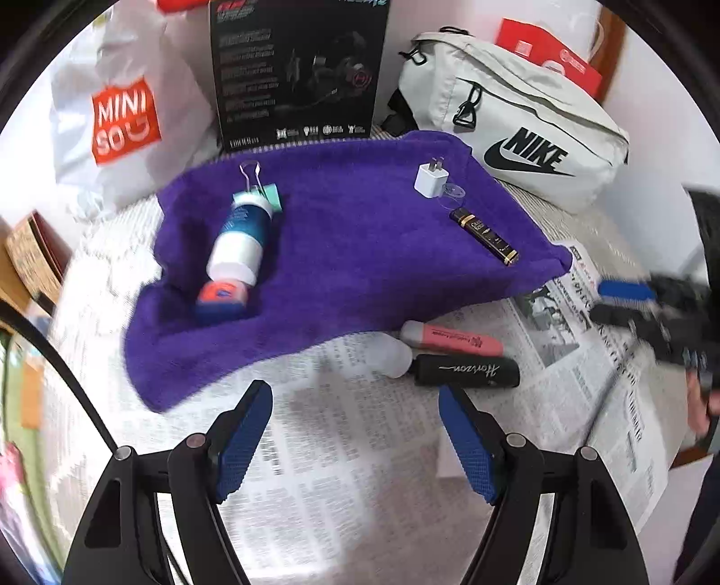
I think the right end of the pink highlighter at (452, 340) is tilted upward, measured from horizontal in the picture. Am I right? No.
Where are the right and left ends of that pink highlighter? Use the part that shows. (503, 349) and (400, 332)
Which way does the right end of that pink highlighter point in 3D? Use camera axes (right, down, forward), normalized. [0.98, 0.17, 0.01]
